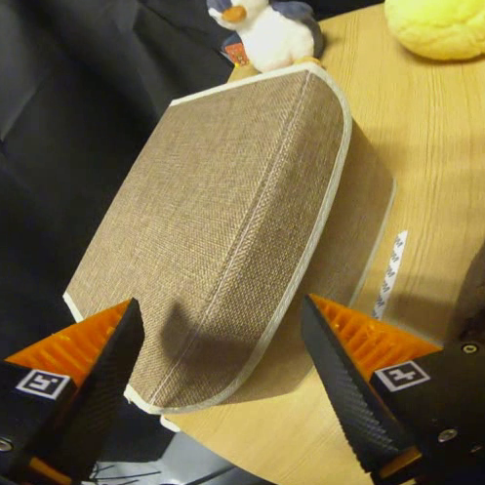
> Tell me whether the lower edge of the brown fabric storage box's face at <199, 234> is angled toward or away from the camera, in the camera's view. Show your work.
Normal (right, down, forward): [-0.64, -0.31, -0.70]
Result: toward
